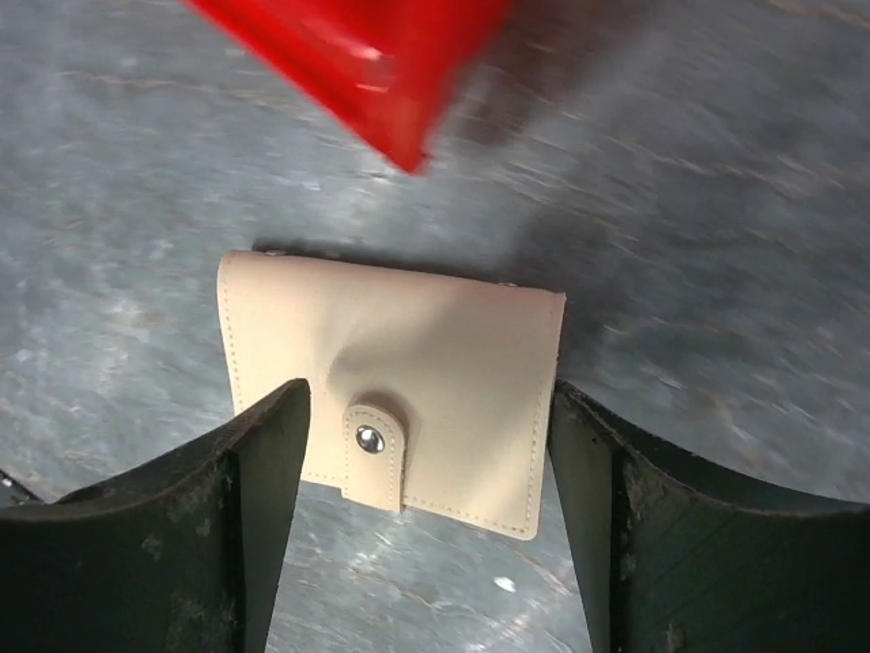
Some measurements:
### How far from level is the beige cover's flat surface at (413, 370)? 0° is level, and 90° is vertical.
4°.

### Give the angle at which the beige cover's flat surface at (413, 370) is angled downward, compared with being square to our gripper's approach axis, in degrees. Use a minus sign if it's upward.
-31

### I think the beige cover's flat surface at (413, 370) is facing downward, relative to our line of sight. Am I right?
Yes.

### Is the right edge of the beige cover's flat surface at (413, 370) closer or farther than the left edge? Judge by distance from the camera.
Closer.

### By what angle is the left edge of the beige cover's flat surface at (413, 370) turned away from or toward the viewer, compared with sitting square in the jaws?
19° away from the viewer.

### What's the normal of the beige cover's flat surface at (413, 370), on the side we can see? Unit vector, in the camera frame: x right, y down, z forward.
[-0.31, 0.31, -0.90]

